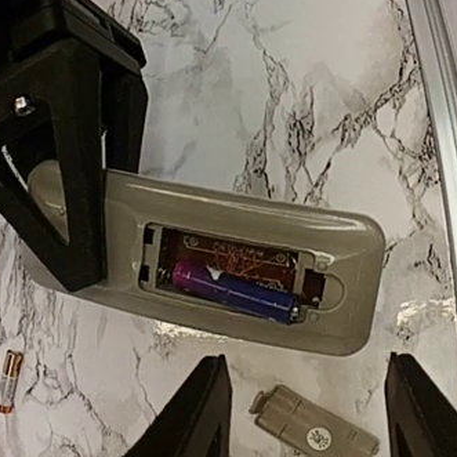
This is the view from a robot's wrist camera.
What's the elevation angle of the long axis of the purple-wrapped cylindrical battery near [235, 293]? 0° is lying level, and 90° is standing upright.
12°

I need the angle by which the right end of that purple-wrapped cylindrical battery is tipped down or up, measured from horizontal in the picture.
down by 18°

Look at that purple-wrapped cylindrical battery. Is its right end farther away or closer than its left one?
closer

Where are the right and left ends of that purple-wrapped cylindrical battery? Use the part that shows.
[298, 313] and [173, 272]

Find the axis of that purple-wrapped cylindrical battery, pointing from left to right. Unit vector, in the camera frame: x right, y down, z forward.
(0.93, 0.28, -0.25)

